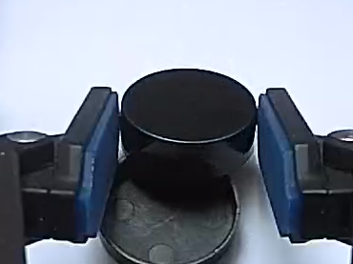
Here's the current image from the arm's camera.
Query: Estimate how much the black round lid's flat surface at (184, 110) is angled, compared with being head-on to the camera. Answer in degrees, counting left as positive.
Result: -3
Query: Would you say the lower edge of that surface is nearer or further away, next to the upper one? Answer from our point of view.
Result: nearer
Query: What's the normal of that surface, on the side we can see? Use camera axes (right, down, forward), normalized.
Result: [0.03, -0.64, -0.77]
